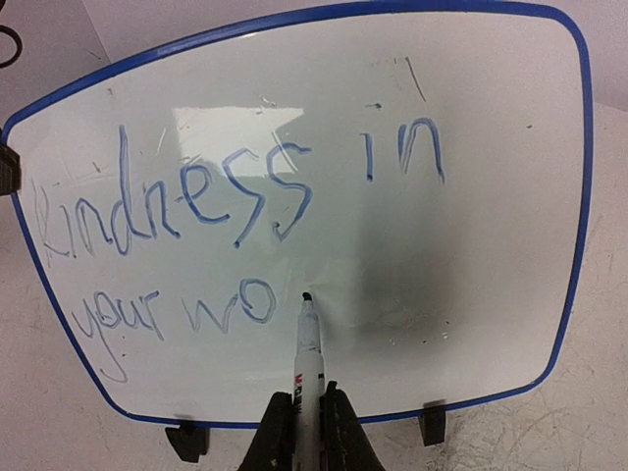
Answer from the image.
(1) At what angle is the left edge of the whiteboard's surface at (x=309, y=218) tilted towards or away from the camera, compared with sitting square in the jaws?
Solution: 3° away
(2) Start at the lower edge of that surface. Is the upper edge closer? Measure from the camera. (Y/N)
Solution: Y
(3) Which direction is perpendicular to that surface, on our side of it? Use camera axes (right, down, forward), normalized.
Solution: [-0.03, 0.36, -0.93]
